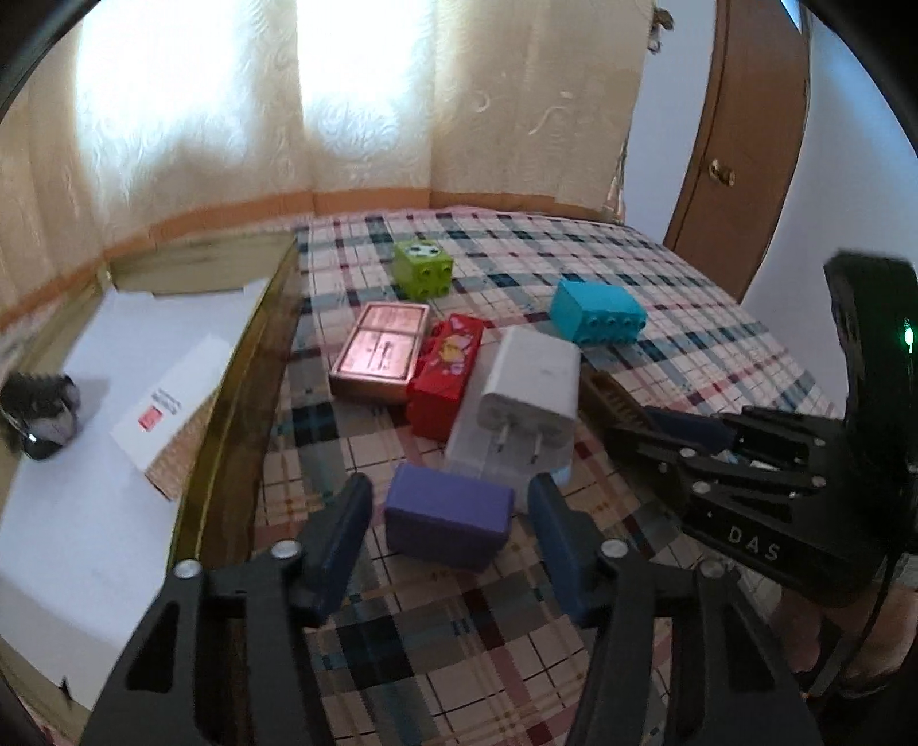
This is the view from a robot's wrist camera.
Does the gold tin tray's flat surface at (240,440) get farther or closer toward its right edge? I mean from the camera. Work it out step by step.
Normal (right, down, forward): x=0.98, y=0.00, z=0.21
Result: farther
